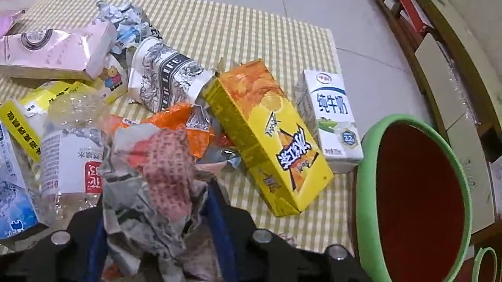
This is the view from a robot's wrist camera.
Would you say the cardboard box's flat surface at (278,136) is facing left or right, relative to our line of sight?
Right.

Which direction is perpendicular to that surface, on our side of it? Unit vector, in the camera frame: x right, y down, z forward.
x=0.47, y=-0.30, z=-0.83

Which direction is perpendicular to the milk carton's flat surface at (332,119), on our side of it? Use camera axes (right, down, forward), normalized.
x=0.23, y=-0.48, z=-0.84

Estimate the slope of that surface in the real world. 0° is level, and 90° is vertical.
1 deg.

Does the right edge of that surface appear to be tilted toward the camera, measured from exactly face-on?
No.

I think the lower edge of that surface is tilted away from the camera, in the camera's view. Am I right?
No.

